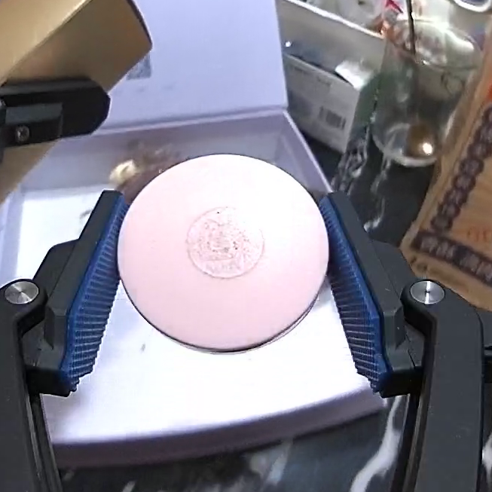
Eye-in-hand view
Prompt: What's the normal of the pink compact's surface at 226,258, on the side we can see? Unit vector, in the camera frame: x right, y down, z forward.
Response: x=0.00, y=-0.29, z=-0.96

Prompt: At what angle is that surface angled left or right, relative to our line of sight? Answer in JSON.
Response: {"direction": "left", "degrees": 2}

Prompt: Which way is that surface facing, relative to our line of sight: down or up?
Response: Up.

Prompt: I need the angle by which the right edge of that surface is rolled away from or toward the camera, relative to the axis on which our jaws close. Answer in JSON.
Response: {"direction": "toward", "degrees": 2}

